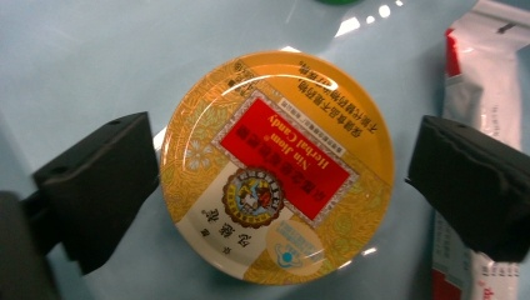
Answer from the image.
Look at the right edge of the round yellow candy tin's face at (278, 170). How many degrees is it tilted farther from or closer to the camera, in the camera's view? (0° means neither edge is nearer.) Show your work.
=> Normal (right, down, forward): x=0.07, y=-0.02, z=-1.00
Result: 7° farther
